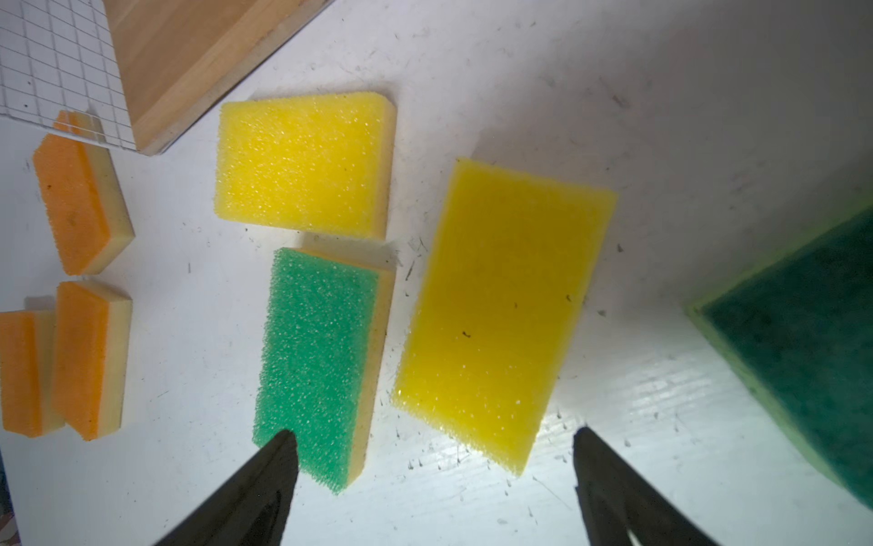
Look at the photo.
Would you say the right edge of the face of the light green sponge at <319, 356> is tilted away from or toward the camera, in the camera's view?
Toward.
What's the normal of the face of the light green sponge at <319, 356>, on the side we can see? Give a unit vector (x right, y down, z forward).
x=-0.34, y=0.04, z=-0.94
